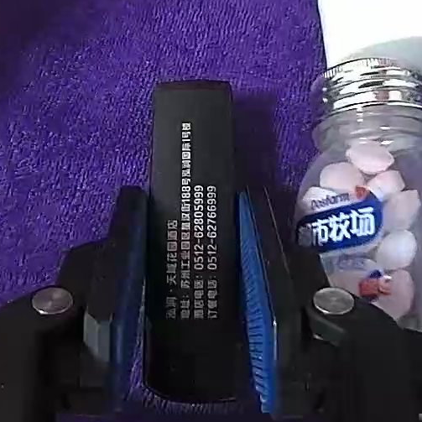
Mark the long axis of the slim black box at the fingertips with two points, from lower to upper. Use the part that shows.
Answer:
189,402 and 192,81
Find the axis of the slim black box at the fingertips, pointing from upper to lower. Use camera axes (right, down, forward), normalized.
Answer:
x=0.01, y=0.97, z=-0.24
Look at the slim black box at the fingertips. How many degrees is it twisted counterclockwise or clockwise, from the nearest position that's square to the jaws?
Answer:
CW by 1°
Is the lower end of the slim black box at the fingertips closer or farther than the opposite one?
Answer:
closer
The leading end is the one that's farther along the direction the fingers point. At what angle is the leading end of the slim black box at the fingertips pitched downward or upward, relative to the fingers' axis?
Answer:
up by 46°
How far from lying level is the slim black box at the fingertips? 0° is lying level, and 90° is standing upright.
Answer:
1°
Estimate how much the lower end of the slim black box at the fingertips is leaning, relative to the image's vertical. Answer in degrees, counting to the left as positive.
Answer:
1
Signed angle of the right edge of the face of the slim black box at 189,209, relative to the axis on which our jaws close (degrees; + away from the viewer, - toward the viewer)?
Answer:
0
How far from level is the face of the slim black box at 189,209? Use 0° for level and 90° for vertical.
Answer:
6°
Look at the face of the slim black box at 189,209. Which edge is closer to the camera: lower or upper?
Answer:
lower
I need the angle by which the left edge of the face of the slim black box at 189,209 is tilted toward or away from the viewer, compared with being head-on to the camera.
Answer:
0°
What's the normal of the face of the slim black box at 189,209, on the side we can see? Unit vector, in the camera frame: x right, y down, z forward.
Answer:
x=0.03, y=-0.25, z=-0.97
